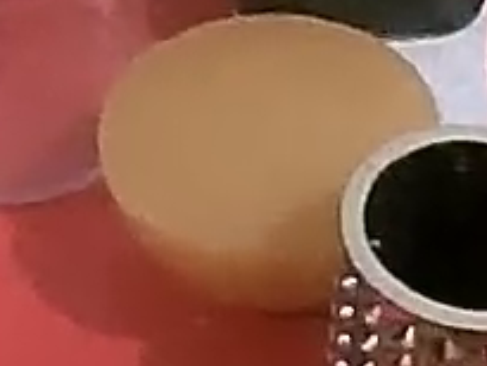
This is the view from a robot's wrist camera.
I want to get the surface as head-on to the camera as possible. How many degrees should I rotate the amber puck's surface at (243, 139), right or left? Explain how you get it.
Normal (right, down, forward): x=-0.04, y=-0.62, z=-0.78
Result: turn it 3 degrees right
